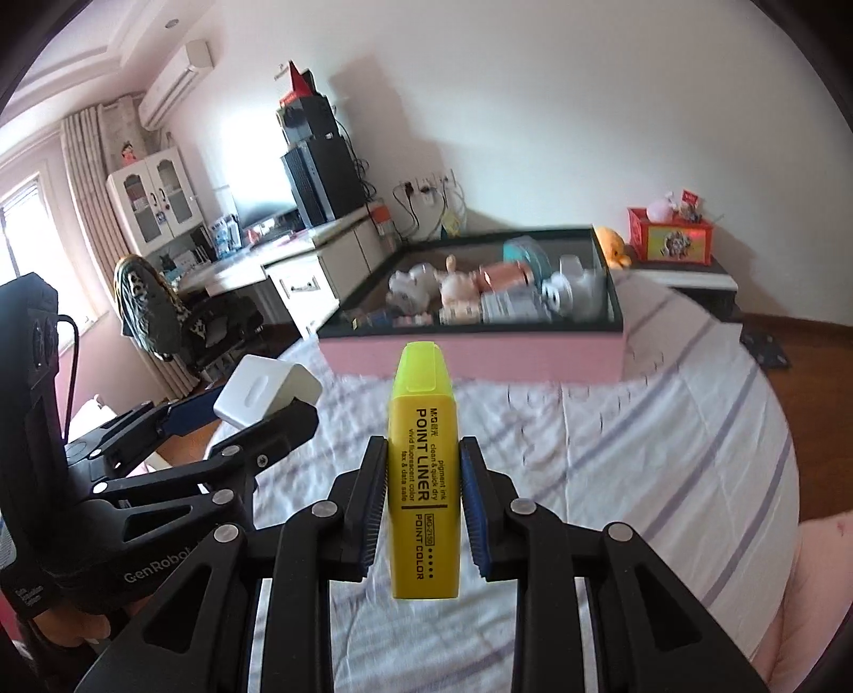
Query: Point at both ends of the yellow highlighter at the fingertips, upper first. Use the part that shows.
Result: (420, 342) and (425, 598)
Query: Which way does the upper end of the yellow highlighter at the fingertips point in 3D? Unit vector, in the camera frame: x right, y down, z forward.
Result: [-0.02, -0.81, 0.59]
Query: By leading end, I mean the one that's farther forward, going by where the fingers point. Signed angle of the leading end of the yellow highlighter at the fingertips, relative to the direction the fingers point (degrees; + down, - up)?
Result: -43
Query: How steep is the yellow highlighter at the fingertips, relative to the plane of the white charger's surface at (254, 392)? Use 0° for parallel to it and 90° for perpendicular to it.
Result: 3 degrees
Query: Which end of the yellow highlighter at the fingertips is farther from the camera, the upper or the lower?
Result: Upper
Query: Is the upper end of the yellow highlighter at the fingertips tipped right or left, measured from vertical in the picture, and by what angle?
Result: Left by 1 degree
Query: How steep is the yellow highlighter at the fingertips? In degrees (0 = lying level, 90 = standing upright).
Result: 20 degrees
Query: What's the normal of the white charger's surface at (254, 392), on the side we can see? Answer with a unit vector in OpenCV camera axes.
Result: [-0.36, -0.58, -0.73]
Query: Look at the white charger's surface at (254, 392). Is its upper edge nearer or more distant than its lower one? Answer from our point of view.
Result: More distant
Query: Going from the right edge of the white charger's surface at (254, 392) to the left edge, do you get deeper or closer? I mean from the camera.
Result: Deeper
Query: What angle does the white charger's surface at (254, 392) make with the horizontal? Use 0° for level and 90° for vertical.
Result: 17 degrees
